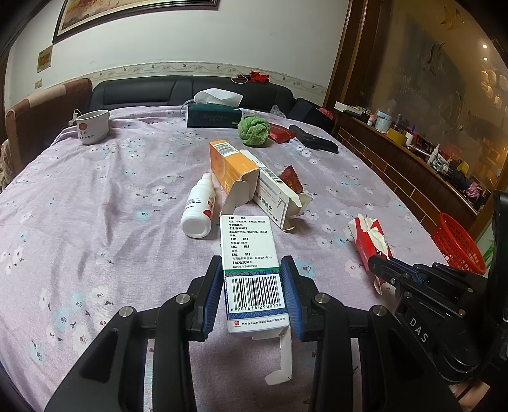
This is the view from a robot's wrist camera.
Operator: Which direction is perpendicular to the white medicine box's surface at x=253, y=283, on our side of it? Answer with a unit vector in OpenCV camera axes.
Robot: (0.17, -0.64, -0.74)
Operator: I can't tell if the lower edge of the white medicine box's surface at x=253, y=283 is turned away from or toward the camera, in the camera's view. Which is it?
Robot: Toward
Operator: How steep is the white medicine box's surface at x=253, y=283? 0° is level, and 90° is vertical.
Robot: 11 degrees
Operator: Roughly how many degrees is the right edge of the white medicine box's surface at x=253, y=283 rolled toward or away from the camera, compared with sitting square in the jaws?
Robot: Away by 9 degrees
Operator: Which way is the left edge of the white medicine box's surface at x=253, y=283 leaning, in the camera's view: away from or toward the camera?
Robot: Toward
